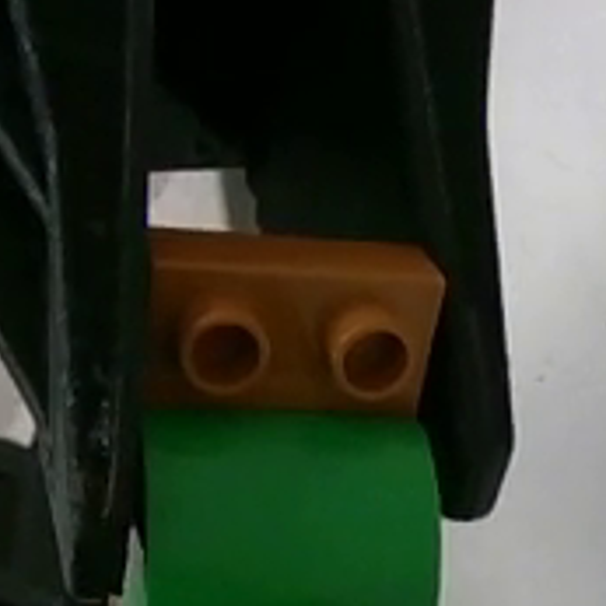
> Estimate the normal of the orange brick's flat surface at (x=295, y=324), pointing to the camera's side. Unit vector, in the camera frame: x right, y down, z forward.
(0.26, 0.15, -0.95)
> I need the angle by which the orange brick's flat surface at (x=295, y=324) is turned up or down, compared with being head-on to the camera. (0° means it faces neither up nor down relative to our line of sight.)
10° down
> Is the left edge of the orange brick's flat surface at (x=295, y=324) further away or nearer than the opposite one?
nearer
